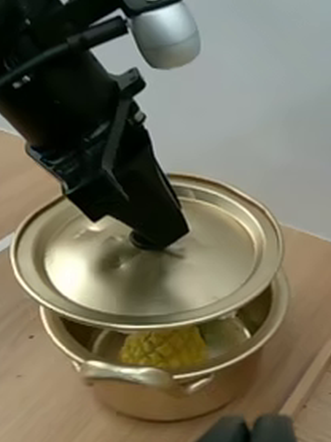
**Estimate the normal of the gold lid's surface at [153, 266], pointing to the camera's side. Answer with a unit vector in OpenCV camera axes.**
(0.00, -0.81, -0.58)

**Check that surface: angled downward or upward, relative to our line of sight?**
upward

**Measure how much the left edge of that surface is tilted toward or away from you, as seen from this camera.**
away from me by 2°

